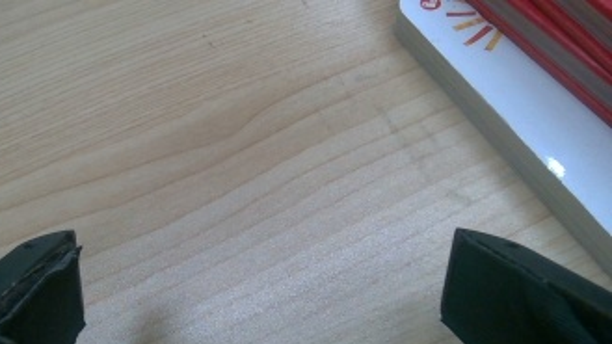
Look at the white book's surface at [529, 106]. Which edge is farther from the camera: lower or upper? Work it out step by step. Normal (right, down, forward): [0.01, -0.50, -0.87]
Result: The upper edge.
